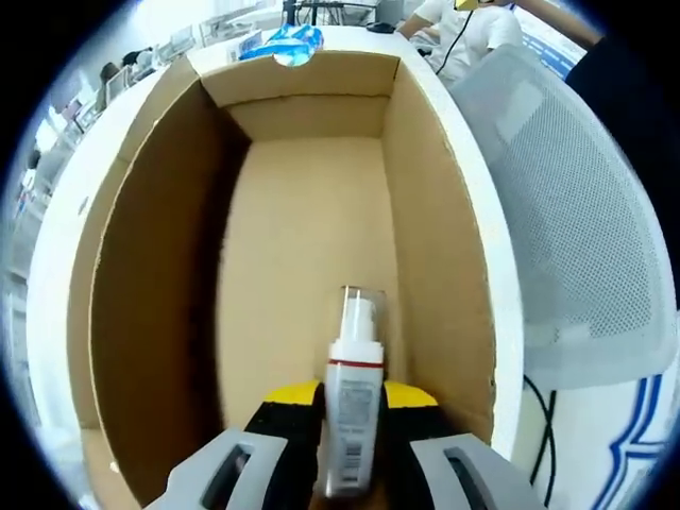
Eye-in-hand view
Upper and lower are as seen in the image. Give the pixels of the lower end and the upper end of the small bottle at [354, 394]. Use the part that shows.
[345, 498] and [361, 287]
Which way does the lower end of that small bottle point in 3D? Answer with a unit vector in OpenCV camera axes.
(-0.10, 0.83, -0.55)
